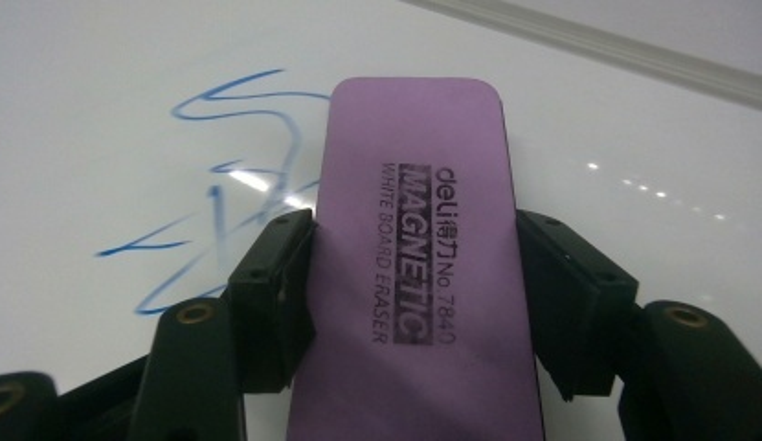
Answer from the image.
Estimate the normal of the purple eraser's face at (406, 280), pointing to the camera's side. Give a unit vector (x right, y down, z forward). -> (-0.04, -0.40, -0.92)
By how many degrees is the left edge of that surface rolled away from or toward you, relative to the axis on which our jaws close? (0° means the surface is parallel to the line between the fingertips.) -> 4° away.
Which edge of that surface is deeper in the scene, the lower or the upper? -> Upper.
